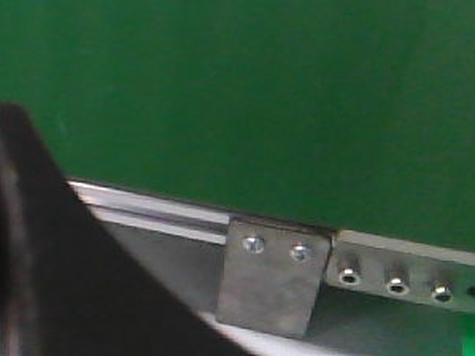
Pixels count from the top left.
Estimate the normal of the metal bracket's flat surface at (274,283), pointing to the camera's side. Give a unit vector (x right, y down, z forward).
x=-0.08, y=0.78, z=-0.62

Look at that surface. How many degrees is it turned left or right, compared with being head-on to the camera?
7° left

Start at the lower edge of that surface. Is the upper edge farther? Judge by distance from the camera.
nope

